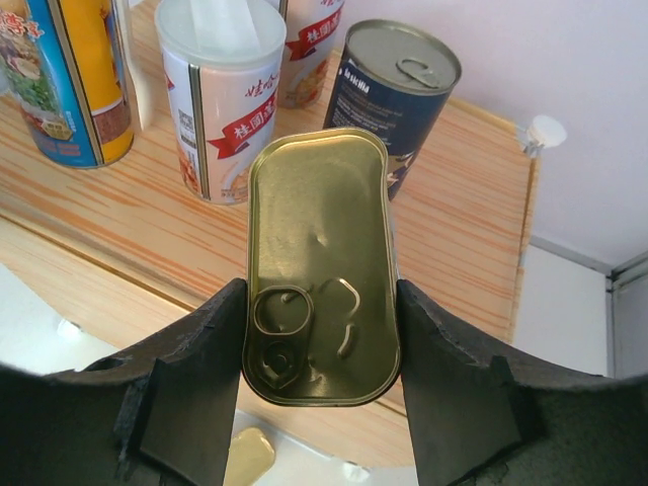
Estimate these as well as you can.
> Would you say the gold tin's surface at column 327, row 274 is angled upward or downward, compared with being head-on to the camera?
Upward
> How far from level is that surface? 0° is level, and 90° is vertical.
26 degrees
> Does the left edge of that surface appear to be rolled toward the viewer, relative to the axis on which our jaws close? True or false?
False
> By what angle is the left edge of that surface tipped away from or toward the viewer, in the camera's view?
Away from the viewer by 9 degrees
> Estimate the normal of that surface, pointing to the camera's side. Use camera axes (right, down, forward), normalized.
x=-0.16, y=-0.28, z=-0.95
